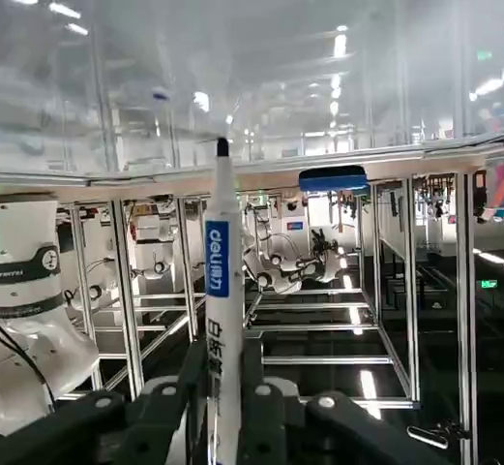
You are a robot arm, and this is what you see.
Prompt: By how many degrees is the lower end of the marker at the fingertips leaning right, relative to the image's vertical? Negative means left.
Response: 0

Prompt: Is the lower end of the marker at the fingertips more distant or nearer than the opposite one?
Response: More distant.

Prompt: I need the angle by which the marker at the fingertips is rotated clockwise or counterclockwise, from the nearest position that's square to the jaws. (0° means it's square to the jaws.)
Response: 1 deg clockwise.

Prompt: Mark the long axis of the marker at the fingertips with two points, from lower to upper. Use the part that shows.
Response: (224, 464) and (223, 138)

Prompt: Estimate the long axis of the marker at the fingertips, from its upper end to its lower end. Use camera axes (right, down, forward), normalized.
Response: [-0.01, 0.99, 0.11]

